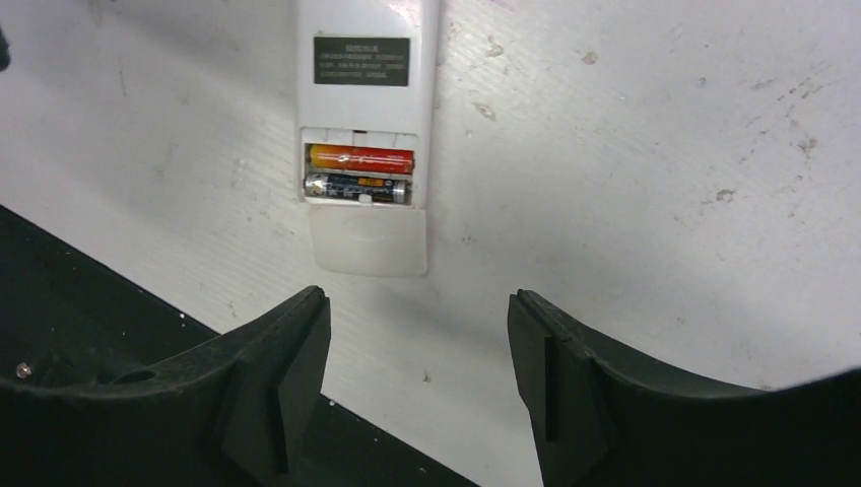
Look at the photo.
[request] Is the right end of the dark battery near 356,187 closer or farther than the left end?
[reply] Closer
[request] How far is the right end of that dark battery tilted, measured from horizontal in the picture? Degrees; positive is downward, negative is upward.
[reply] 5
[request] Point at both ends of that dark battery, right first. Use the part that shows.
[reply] 406,192 and 305,183
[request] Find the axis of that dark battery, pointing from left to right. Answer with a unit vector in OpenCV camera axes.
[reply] [0.99, 0.10, -0.11]
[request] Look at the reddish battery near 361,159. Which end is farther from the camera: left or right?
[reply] Left
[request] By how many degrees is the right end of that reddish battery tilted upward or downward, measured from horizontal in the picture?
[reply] 5° down
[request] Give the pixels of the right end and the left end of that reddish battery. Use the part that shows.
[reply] 413,163 and 307,155
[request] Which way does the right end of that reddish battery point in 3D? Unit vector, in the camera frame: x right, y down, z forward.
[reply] [0.98, 0.11, -0.14]
